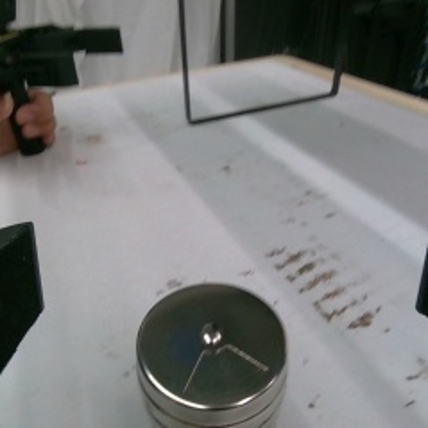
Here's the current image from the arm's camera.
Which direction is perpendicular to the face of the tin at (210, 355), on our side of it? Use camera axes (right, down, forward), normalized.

x=-0.03, y=-0.82, z=-0.57

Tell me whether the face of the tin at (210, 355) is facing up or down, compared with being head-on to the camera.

Up.

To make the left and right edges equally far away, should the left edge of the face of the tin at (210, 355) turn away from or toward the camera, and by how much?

Turn it toward the camera by 2°.

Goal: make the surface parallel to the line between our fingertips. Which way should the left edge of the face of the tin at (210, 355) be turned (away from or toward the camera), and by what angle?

Turn it toward the camera by 4°.

